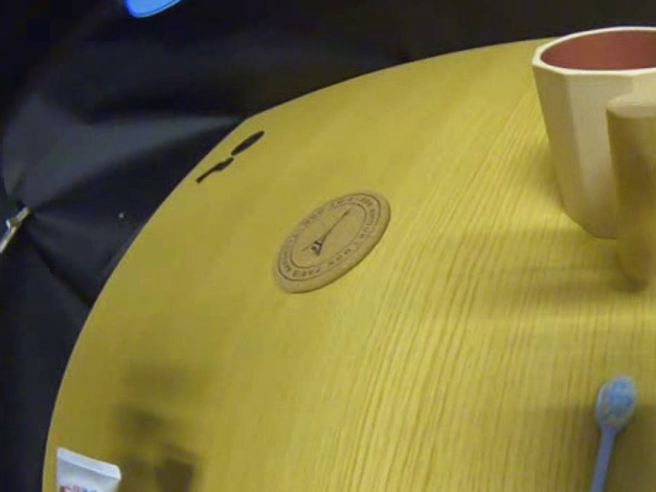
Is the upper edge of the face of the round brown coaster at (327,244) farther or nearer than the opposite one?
Farther.
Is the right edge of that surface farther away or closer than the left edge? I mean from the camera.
Closer.
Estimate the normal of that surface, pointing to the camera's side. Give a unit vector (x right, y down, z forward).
x=-0.54, y=-0.66, z=-0.52
